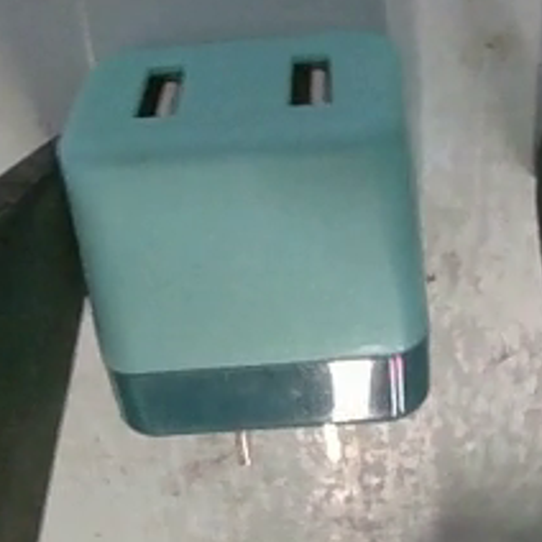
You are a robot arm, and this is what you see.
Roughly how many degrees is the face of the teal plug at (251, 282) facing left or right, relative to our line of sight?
Left by 4°.
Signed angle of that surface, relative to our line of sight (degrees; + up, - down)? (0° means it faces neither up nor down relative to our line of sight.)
-36
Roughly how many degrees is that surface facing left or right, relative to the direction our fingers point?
0°.
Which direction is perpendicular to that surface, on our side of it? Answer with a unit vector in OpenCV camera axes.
[-0.05, 0.57, -0.82]
